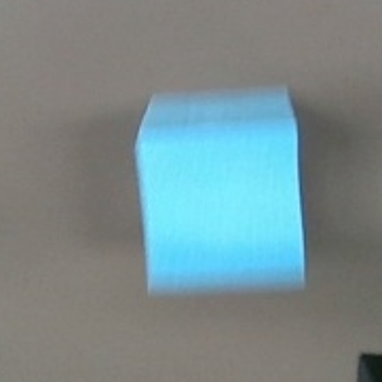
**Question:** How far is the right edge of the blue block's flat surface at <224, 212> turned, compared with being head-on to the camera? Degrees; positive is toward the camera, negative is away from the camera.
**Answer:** 0

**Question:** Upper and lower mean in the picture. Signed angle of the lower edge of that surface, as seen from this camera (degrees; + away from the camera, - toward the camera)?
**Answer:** 19

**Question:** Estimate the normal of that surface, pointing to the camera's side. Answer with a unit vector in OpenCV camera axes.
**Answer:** [-0.03, 0.30, -0.95]

